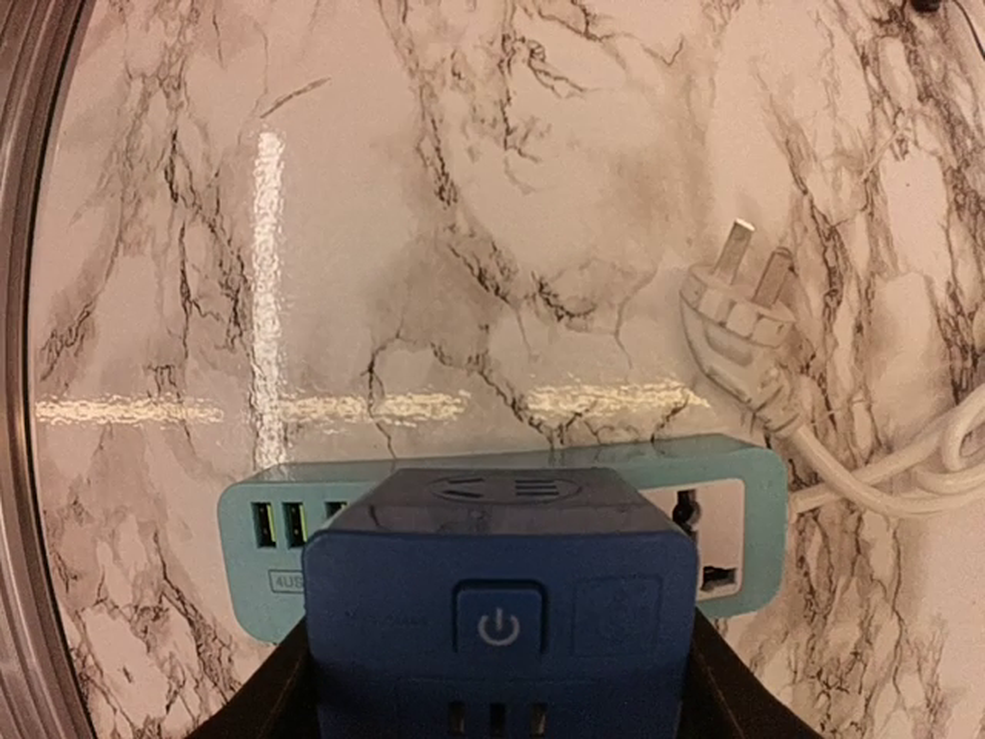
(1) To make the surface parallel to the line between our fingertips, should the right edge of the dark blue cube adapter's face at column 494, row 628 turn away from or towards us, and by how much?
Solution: Turn it 3° away from us.
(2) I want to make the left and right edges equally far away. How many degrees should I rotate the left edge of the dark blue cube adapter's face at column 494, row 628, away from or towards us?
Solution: Turn it 2° towards us.
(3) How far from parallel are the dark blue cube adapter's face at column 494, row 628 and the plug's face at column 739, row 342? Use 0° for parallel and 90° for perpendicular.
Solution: 0°.
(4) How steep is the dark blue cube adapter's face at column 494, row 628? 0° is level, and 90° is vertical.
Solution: 1°.
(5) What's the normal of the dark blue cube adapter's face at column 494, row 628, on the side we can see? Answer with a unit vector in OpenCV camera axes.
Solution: [-0.03, 0.00, -1.00]
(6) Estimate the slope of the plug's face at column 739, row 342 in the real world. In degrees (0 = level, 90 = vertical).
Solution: 0°.
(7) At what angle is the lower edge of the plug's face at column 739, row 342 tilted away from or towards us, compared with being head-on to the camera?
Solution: 3° towards us.
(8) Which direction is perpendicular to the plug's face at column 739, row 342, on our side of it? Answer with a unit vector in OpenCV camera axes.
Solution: [-0.03, 0.00, -1.00]
